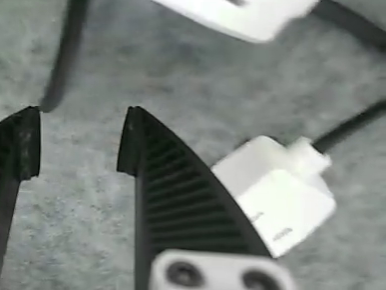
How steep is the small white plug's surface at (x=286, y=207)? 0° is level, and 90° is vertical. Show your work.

Normal (right, down, forward): (0.24, 0.60, -0.76)
Up: (0.24, 0.68, -0.70)
Result: 6 deg

